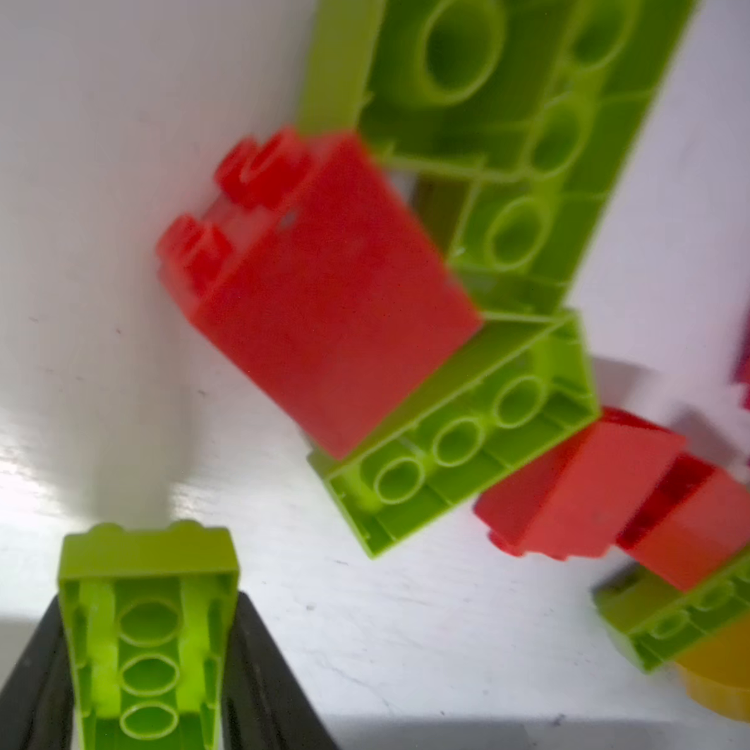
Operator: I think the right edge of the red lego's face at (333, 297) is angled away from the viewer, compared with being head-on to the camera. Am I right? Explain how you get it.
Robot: Normal (right, down, forward): x=0.53, y=0.38, z=-0.75
Result: yes
